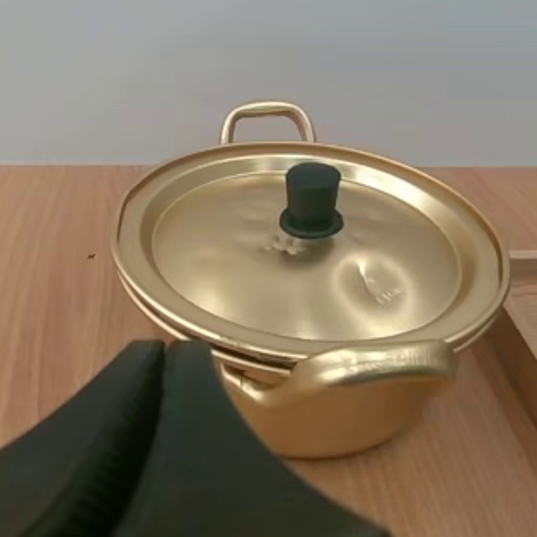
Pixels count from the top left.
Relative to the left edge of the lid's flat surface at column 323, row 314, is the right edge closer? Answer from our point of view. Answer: nope
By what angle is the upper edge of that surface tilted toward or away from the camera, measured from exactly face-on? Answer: away by 50 degrees
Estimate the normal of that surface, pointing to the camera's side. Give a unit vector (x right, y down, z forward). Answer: (0.08, -0.80, -0.59)
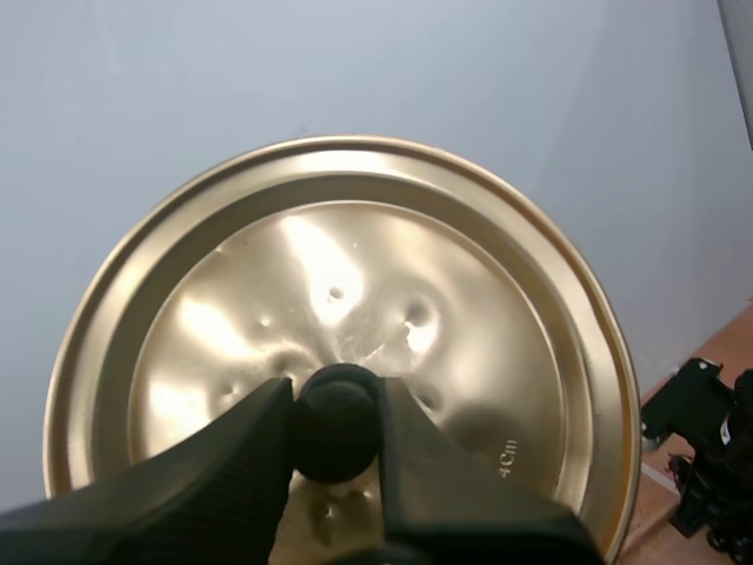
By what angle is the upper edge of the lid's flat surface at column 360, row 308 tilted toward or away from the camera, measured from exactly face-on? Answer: away by 4 degrees
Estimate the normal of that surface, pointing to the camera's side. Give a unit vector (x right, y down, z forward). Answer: (-0.04, -0.13, -0.99)
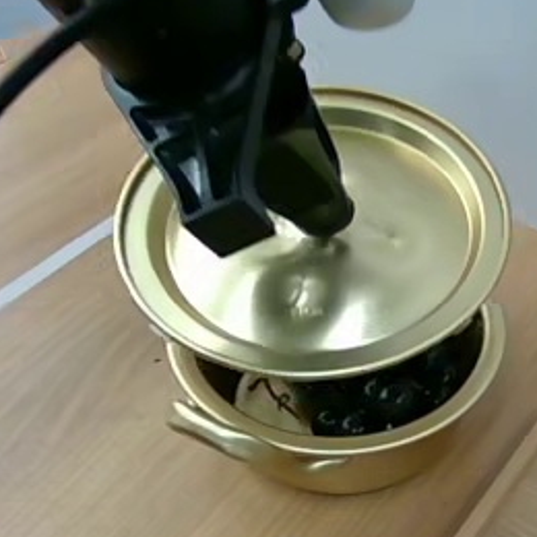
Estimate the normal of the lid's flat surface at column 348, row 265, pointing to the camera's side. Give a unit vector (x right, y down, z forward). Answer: (-0.11, -0.64, -0.76)
